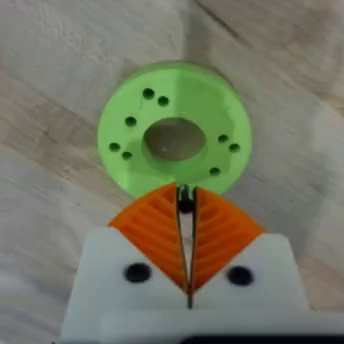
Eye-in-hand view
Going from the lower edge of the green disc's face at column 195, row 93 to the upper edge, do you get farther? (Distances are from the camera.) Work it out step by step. Normal (right, down, forward): [-0.04, 0.51, -0.86]
Result: no
